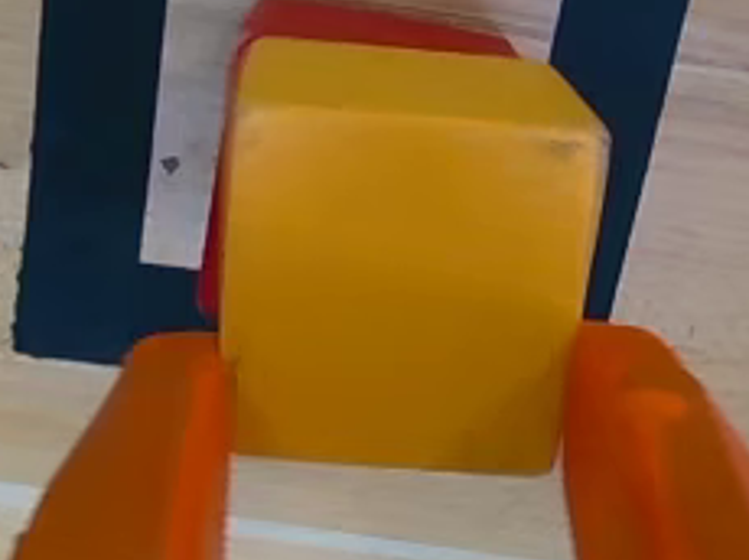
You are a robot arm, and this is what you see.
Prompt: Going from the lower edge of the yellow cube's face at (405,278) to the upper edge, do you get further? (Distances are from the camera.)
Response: No

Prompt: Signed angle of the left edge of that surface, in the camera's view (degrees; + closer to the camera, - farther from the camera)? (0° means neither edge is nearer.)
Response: 2

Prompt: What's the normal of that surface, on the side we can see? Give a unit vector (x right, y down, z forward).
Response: [0.01, 0.33, -0.94]

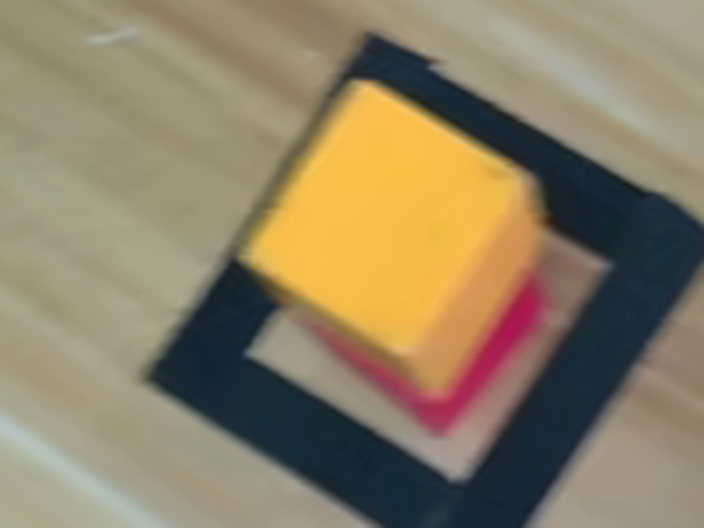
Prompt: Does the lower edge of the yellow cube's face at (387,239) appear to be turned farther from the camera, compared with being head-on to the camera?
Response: No

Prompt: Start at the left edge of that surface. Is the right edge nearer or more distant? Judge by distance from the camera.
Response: Nearer

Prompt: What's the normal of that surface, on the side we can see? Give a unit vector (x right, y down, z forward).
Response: [-0.22, -0.31, -0.92]

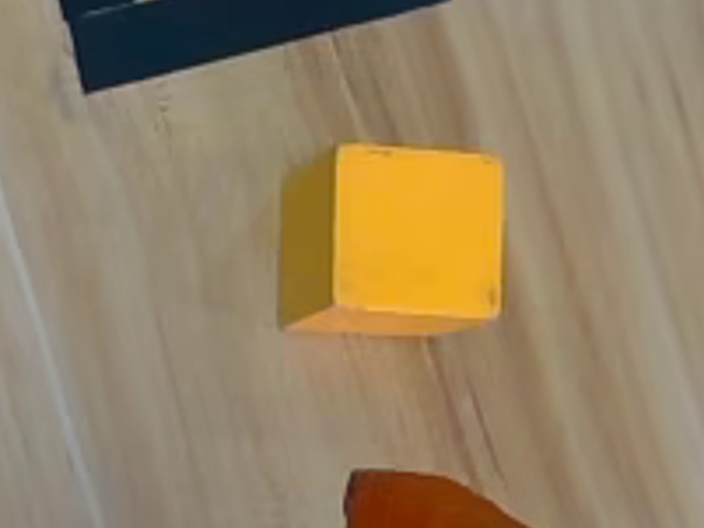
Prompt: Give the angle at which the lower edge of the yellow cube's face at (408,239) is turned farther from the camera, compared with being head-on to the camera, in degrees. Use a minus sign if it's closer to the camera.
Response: -12

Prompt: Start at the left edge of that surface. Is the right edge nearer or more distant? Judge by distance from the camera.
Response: More distant

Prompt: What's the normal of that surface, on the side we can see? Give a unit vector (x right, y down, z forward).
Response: [0.36, -0.18, -0.92]

